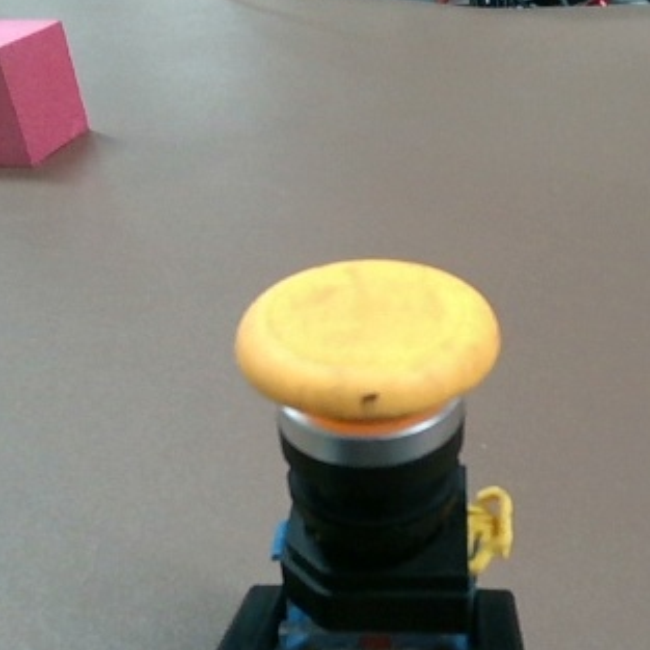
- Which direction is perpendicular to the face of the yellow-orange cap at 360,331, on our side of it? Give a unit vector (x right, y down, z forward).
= [-0.08, -0.84, -0.54]
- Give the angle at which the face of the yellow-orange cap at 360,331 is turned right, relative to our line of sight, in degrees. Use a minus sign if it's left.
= -6
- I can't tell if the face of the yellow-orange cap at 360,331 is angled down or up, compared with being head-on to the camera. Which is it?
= up
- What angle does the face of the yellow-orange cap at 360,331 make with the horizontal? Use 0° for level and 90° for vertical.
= 1°
